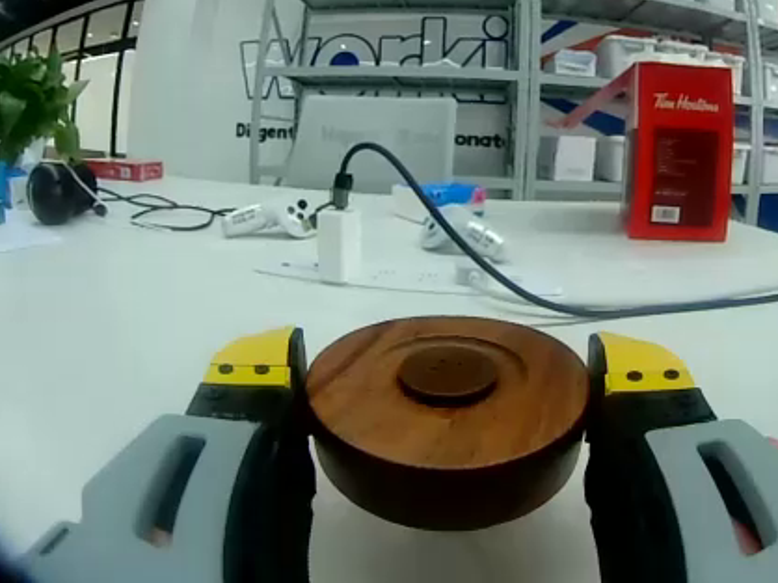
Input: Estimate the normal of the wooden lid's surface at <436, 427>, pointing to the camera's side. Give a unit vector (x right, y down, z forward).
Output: [-0.06, -0.86, -0.50]
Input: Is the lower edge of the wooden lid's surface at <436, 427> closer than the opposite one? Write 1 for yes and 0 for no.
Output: 1
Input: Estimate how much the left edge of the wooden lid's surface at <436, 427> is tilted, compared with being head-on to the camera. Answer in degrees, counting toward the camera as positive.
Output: -2
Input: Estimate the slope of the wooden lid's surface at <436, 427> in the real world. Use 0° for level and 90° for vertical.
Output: 9°.
